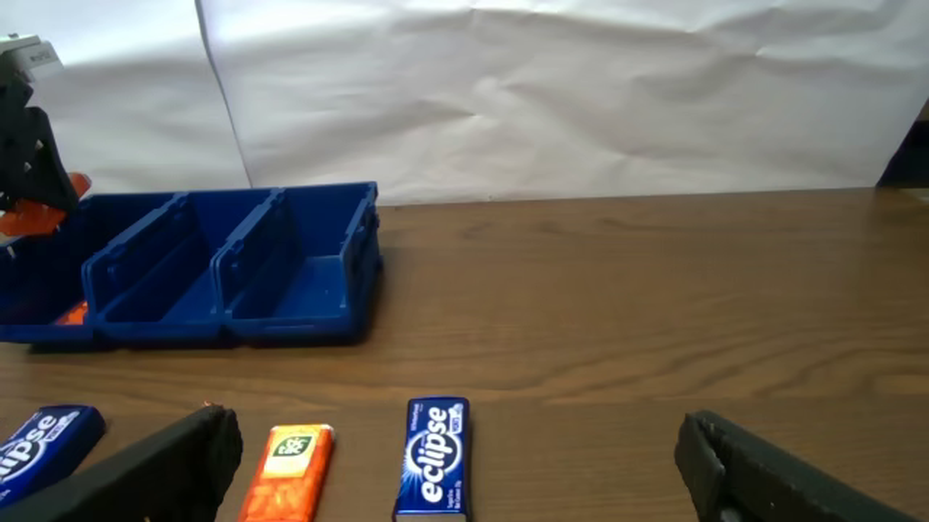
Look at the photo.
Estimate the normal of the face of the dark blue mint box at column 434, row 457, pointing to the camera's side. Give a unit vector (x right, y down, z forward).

(-0.03, -0.85, -0.52)

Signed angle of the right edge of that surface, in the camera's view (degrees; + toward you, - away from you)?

5

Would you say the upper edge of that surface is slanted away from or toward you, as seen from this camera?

away

